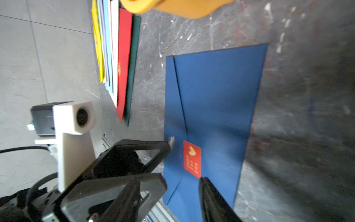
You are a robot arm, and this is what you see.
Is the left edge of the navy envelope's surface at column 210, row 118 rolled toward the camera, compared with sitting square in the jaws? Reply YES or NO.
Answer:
NO
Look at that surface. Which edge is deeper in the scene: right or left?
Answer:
left
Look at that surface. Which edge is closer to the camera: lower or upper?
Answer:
upper
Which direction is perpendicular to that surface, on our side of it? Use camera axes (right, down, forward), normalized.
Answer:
x=-0.74, y=0.14, z=-0.66
